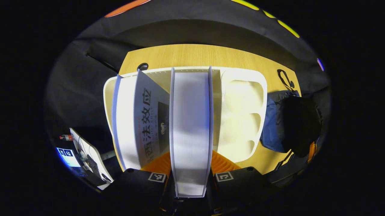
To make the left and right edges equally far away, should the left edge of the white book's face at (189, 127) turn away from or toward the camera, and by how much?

0 degrees

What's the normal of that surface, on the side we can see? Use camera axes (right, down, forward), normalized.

x=0.03, y=-0.08, z=-1.00

